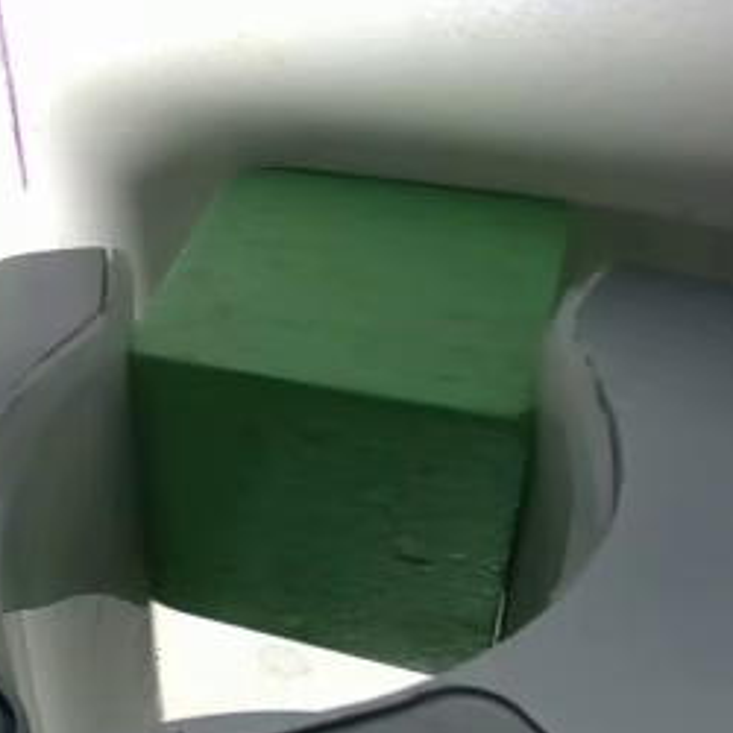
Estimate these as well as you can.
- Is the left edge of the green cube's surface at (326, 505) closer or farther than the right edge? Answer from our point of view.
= farther
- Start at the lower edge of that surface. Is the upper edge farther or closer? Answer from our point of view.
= closer
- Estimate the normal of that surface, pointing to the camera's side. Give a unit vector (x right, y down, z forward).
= (-0.17, 0.51, -0.84)
